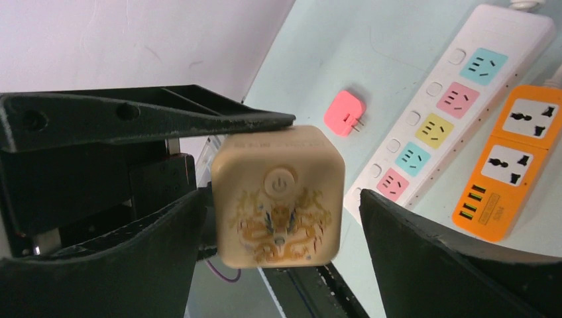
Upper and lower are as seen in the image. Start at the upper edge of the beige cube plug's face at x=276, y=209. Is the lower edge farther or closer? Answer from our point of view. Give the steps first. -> Normal (right, down, forward): x=0.04, y=0.30, z=-0.95
Result: farther
